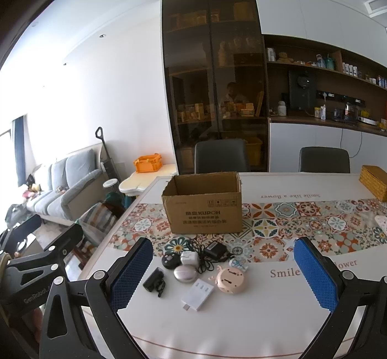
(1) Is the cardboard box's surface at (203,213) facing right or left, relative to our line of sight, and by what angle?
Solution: 9° left.
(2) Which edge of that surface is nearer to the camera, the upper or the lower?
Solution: Upper.
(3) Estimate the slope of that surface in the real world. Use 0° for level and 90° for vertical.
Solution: 90°.
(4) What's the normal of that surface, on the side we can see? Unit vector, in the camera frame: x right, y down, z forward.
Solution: (-0.18, 0.44, -0.88)
